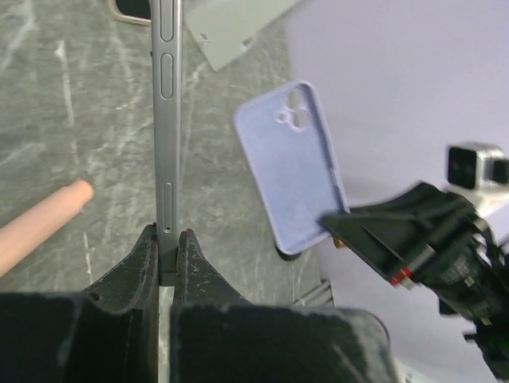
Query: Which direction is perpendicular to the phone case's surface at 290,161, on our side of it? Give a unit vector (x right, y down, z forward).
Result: [0.28, 0.28, -0.92]
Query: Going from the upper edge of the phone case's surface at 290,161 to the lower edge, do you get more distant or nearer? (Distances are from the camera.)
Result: More distant.
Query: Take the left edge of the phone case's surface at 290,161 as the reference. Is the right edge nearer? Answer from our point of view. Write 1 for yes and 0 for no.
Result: 0
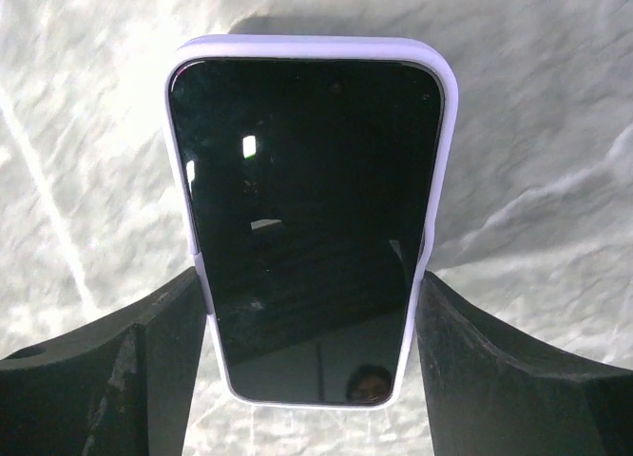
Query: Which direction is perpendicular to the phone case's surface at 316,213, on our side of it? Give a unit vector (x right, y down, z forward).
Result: [-0.06, 0.54, -0.84]
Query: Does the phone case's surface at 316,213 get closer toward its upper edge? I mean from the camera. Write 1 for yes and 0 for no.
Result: 1
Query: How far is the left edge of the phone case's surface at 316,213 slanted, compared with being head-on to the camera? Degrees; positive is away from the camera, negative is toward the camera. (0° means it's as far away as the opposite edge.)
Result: 4
